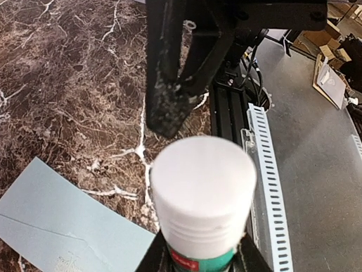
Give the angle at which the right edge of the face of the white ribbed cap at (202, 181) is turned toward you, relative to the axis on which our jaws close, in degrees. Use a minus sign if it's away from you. -3
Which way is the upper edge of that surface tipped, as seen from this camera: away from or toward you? Away.
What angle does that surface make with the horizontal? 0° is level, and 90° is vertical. 22°.
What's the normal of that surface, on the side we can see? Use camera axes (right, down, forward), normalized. (-0.01, -0.69, -0.73)
